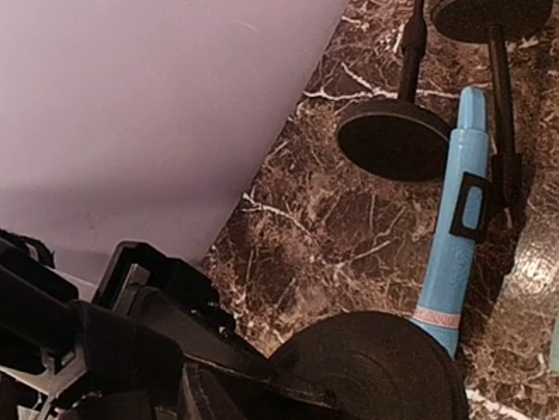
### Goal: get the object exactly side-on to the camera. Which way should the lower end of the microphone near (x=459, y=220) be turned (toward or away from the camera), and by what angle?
Turn it away from the camera by 7°

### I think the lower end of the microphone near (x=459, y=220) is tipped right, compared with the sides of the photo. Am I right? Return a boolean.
False

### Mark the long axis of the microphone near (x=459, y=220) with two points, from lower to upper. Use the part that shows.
(x=429, y=350) and (x=473, y=87)

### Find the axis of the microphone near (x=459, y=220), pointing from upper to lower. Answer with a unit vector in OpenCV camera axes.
x=-0.21, y=0.97, z=-0.07

